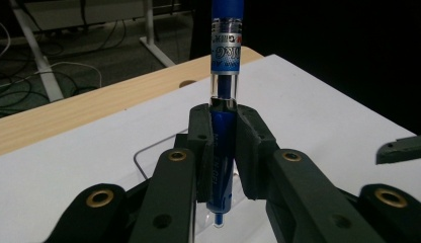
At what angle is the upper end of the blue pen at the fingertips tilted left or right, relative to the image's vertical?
2° right

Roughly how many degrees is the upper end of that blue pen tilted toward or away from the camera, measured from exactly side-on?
9° toward

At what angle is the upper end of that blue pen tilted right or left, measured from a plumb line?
16° left

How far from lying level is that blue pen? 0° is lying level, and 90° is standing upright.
52°

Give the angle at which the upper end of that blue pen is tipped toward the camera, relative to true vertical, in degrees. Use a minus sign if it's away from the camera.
-36

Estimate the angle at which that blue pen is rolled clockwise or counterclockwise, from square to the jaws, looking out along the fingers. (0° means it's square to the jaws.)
1° clockwise

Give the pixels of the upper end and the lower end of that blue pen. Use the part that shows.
(227, 0) and (221, 227)

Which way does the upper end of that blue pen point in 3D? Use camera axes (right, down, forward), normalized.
(0.02, -0.99, -0.15)

